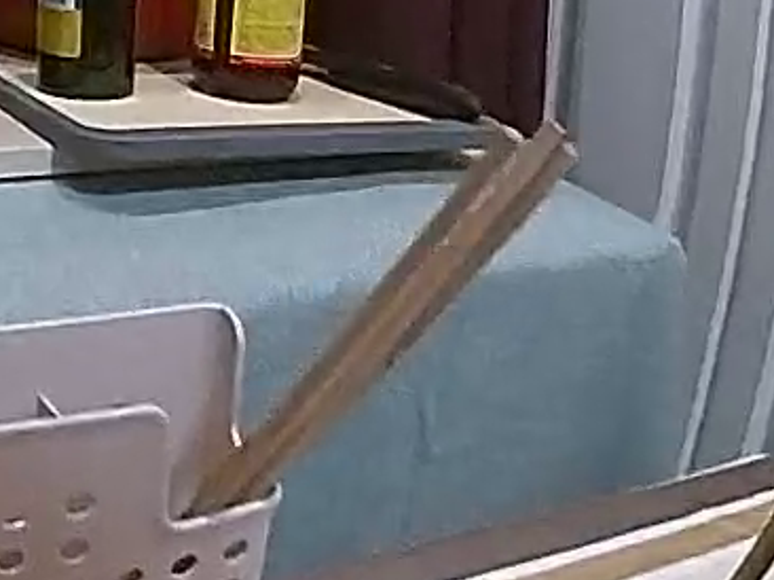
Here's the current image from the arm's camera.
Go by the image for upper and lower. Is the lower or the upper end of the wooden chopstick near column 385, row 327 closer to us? Upper.
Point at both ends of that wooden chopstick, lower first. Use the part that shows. column 200, row 518 and column 558, row 127
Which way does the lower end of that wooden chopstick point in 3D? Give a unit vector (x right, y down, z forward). x=-0.66, y=0.71, z=0.25
